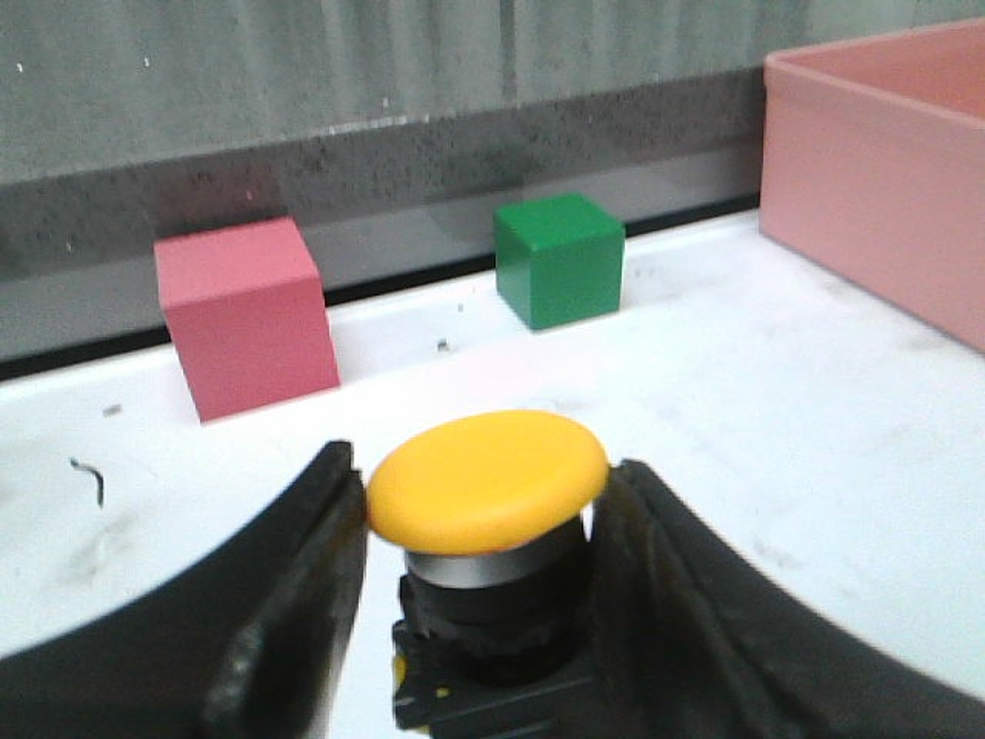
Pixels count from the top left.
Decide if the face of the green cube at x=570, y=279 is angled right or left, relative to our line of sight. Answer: Right
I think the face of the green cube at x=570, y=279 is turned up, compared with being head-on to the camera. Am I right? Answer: Nope
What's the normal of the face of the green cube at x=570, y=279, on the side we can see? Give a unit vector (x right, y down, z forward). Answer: (0.34, 0.54, -0.77)
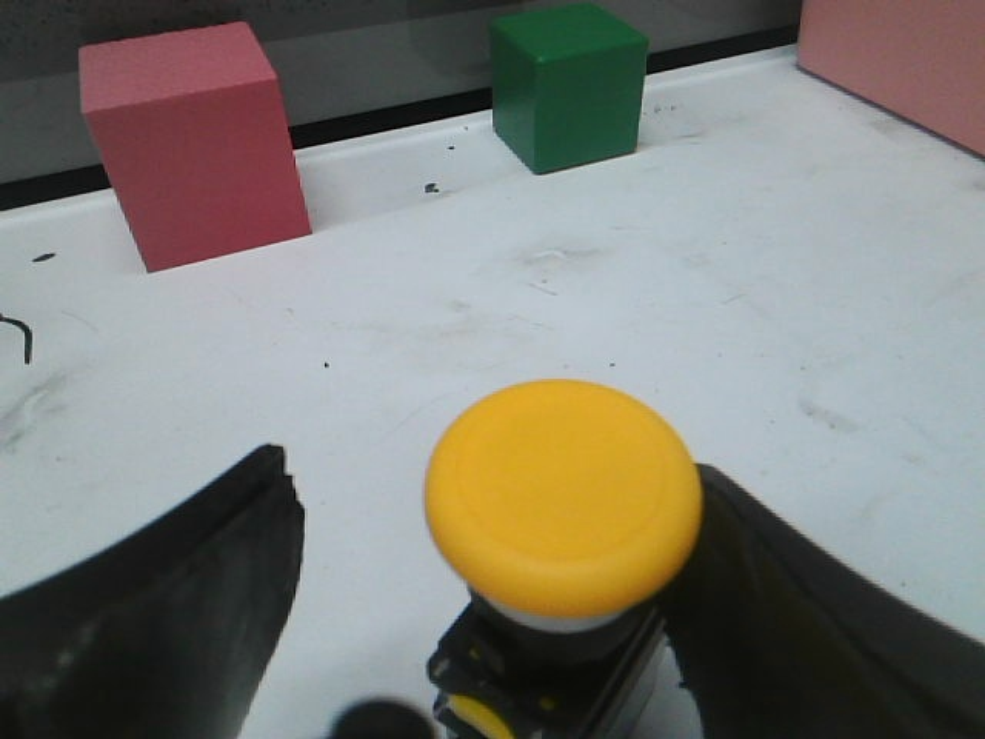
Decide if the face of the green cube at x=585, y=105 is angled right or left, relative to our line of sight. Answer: Right
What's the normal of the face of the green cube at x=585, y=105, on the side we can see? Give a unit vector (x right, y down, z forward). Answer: (0.35, 0.63, -0.69)
